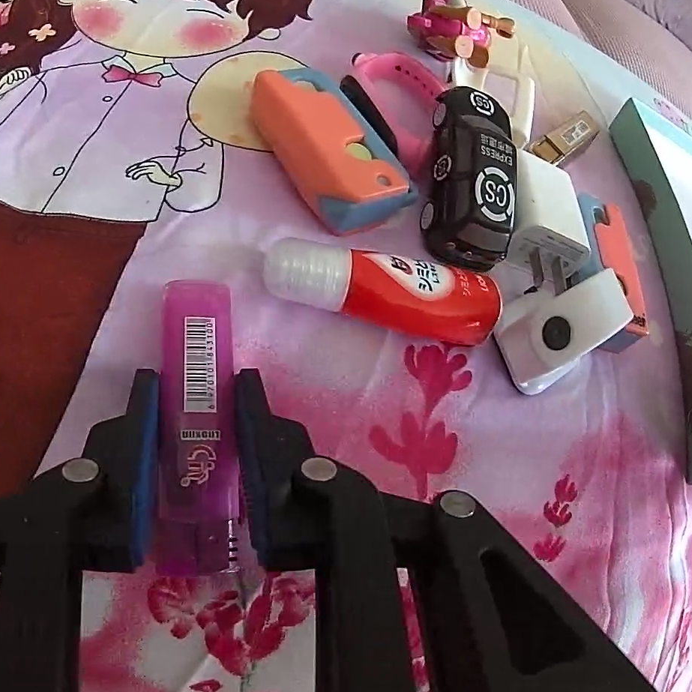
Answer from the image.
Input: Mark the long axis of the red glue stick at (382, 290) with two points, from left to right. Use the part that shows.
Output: (264, 261) and (498, 320)
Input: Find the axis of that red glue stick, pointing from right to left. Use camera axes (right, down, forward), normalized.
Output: x=-0.95, y=-0.24, z=-0.18
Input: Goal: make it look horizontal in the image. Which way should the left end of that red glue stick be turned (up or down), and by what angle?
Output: Turn it down by 14°.
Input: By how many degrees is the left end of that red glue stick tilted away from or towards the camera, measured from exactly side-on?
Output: Towards by 14°.
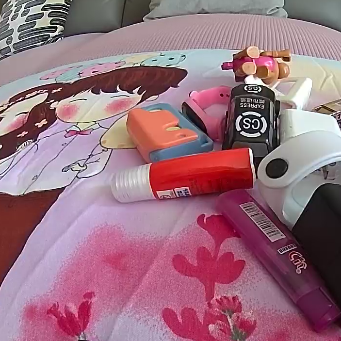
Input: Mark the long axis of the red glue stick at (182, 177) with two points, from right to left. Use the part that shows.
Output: (254, 167) and (111, 191)
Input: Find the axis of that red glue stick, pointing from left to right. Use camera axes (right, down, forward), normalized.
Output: x=0.97, y=-0.17, z=-0.19
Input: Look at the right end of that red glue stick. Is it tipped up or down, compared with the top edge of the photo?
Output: Up.
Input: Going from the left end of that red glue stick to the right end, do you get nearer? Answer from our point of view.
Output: Yes.
